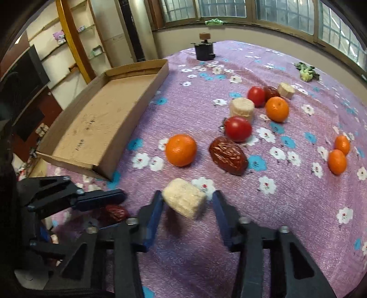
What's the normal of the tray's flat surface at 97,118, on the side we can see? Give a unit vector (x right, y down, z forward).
(-0.08, -0.60, -0.80)
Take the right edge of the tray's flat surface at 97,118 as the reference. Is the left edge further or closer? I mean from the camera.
Further.
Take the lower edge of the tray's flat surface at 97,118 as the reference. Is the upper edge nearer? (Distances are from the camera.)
No.
